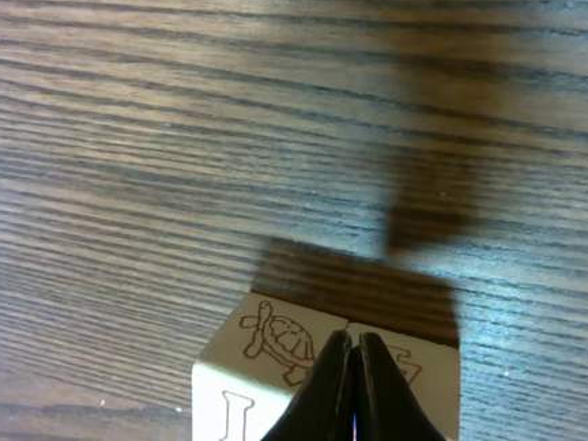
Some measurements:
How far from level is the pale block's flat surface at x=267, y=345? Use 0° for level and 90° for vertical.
89 degrees
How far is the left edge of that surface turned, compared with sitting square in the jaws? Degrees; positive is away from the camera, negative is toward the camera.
-8
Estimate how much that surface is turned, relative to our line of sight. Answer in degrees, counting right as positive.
3
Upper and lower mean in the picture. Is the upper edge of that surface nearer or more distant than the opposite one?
More distant
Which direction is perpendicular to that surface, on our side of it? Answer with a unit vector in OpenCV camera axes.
x=0.09, y=-0.87, z=-0.49
